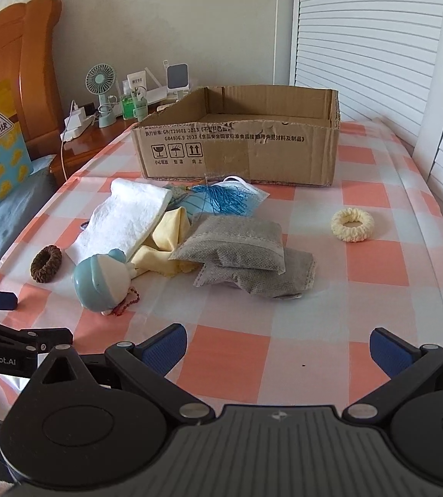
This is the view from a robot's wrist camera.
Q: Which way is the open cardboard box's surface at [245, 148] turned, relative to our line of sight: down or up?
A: down
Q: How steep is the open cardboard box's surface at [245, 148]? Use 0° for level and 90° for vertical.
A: 90 degrees
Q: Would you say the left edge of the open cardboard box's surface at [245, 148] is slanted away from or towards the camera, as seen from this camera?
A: away
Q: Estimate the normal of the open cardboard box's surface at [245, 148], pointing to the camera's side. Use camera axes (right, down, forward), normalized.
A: x=-0.28, y=0.69, z=-0.67
